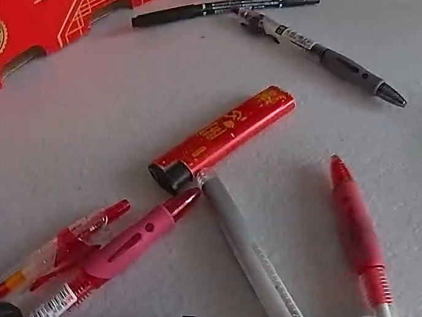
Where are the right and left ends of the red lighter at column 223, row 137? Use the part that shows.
column 290, row 91 and column 159, row 185

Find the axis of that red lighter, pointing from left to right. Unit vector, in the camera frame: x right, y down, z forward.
x=0.74, y=-0.55, z=0.39

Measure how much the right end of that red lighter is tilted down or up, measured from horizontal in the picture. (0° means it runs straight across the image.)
36° up

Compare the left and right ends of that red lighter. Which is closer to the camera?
Left

